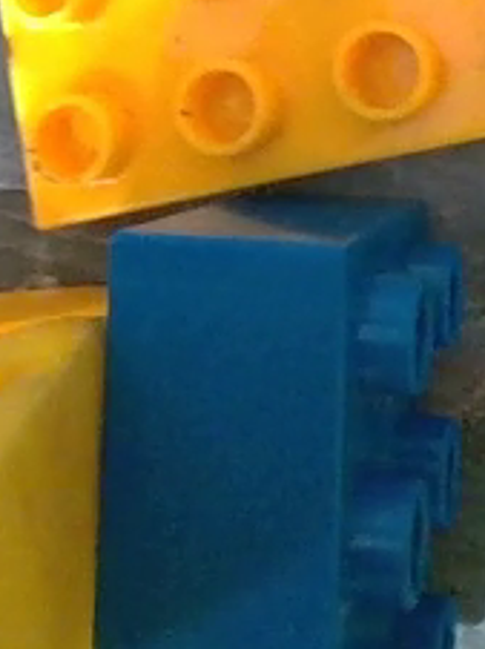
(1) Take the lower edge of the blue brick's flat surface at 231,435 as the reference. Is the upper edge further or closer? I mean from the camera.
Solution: closer
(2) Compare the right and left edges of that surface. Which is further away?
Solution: left
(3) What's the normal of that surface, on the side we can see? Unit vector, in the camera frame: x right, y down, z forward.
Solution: [-0.31, 0.19, -0.93]
